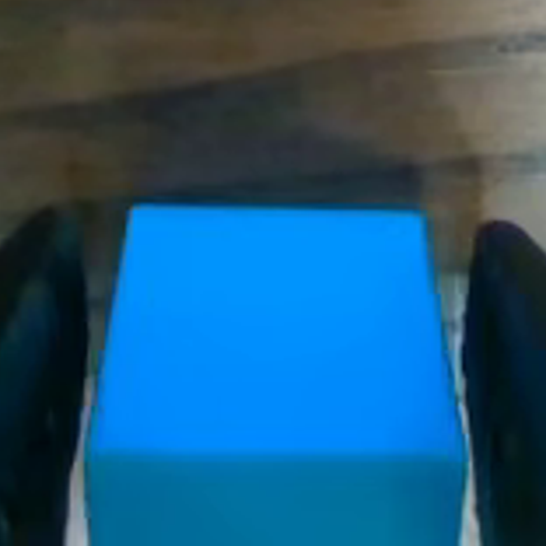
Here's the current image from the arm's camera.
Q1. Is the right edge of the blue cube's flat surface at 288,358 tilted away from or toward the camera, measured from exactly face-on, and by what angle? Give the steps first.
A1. Normal (right, down, forward): x=0.03, y=-0.73, z=-0.68
Result: away by 3 degrees

